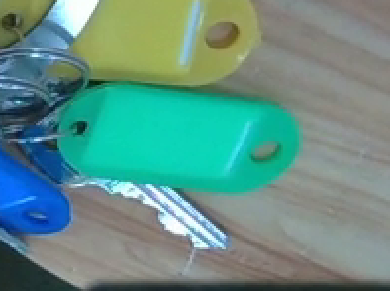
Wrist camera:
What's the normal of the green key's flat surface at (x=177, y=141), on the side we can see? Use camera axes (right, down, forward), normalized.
[0.35, 0.49, -0.79]
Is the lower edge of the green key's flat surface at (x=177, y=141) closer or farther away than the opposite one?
farther away
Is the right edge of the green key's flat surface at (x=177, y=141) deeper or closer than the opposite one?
deeper
